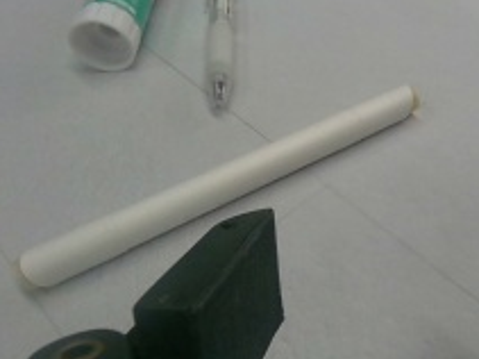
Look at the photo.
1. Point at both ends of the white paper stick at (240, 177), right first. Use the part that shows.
(416, 96) and (24, 277)
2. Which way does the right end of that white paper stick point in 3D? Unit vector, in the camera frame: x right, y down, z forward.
(0.89, -0.44, 0.15)
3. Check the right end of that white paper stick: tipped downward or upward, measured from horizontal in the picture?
Up.
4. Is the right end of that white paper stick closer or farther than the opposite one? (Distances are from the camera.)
Farther.
